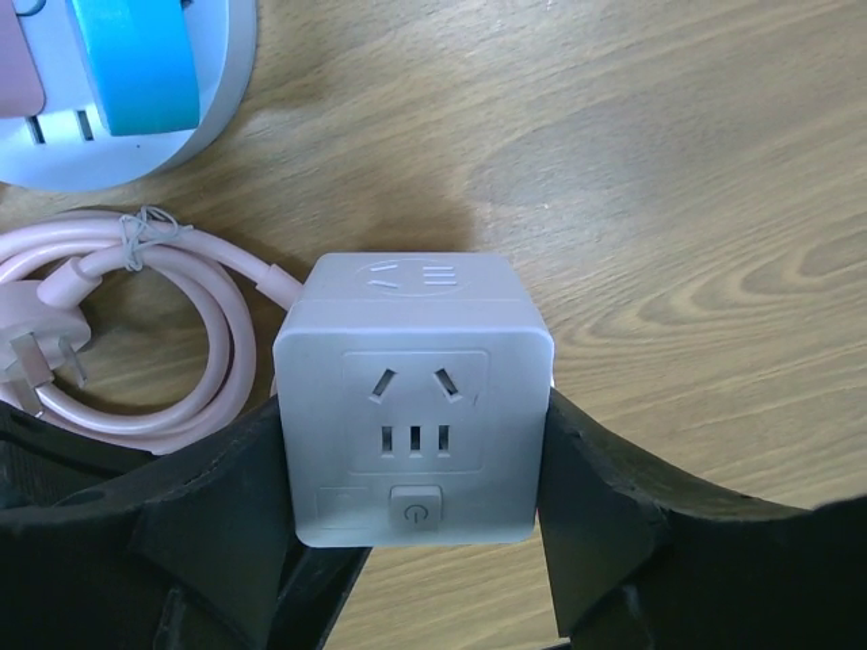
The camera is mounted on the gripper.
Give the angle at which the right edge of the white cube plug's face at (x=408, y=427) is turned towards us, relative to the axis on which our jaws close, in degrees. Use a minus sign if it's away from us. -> -3
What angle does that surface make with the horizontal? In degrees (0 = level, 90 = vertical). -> 7 deg
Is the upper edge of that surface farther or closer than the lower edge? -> closer
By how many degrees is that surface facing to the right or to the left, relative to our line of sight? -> 0 deg
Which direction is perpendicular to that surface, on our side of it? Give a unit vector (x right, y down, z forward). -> (0.05, 0.32, -0.95)
